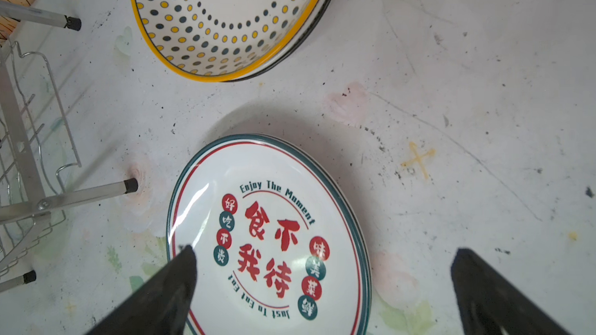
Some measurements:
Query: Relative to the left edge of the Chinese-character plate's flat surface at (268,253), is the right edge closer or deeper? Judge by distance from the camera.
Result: Closer
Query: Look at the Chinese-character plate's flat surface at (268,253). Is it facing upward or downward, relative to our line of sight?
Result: Down
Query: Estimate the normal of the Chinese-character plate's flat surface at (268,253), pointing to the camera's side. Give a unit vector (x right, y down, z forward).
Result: [-0.48, 0.19, -0.86]
